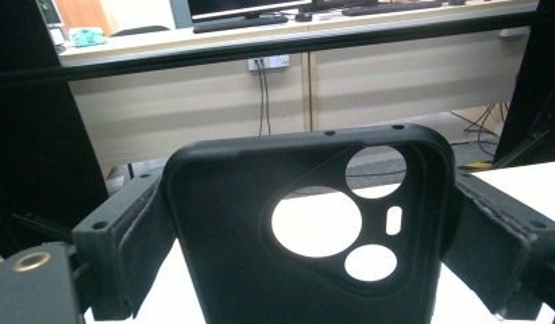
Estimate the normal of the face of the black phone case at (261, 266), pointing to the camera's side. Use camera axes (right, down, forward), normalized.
x=0.01, y=0.30, z=-0.96
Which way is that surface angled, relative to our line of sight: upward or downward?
downward
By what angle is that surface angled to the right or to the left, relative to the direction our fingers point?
1° to the left
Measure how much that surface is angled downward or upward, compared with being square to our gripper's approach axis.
0°
